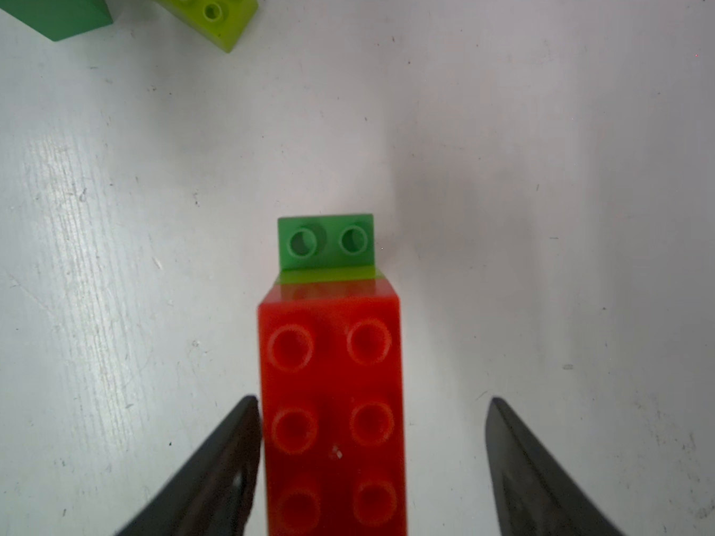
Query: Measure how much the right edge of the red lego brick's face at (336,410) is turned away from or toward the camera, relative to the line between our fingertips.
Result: away from the camera by 6°
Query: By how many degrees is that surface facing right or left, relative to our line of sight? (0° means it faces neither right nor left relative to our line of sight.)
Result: right by 1°
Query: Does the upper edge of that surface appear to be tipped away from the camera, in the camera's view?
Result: nope
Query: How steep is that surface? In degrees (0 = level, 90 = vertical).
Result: 4°
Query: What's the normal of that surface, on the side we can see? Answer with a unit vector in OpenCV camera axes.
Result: (0.07, 0.14, -0.99)
